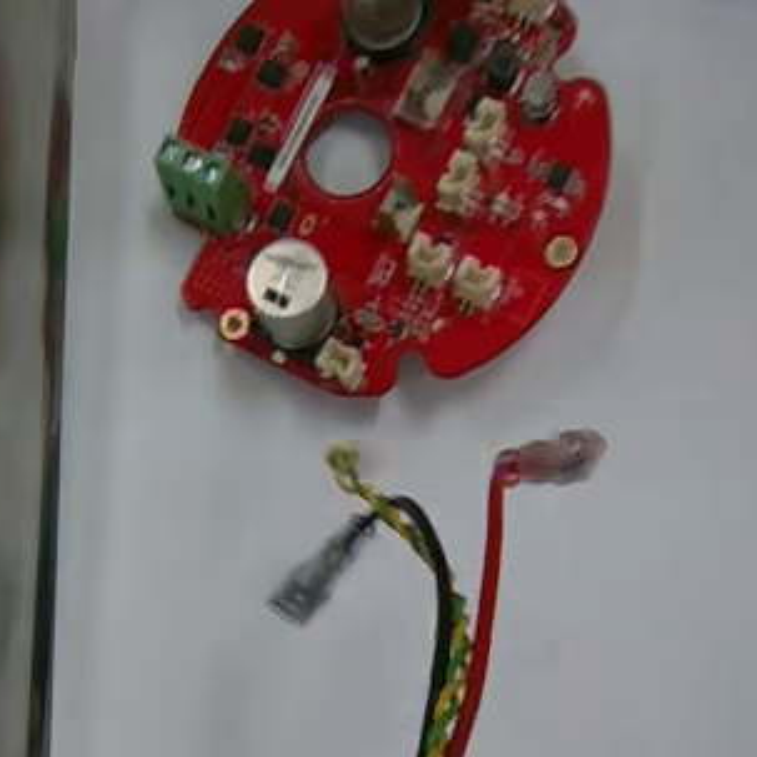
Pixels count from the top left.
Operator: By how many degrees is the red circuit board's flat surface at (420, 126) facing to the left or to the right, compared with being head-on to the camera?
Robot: 6° to the left
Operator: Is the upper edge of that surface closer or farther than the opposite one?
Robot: Farther
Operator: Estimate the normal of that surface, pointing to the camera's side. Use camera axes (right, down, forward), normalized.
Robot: [-0.12, -0.35, -0.93]
